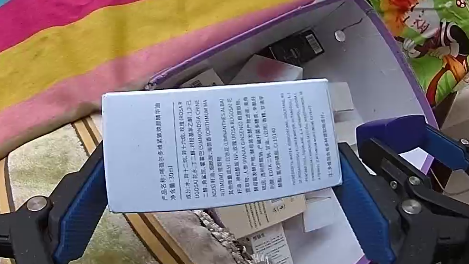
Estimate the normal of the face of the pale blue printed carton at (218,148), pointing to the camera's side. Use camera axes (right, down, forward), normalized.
[0.16, -0.11, -0.98]
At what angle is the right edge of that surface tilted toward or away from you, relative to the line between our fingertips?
away from me by 6°
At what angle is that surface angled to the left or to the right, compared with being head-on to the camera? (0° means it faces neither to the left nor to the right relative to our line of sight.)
to the right by 6°
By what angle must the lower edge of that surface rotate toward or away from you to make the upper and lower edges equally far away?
turn it away from me by 3°
